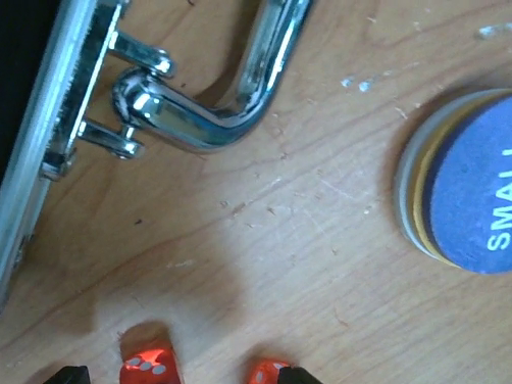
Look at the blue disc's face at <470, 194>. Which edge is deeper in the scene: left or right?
the right edge
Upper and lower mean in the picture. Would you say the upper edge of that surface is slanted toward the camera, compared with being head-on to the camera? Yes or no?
yes
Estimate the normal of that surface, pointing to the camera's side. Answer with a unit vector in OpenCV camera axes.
(0.26, 0.20, -0.95)
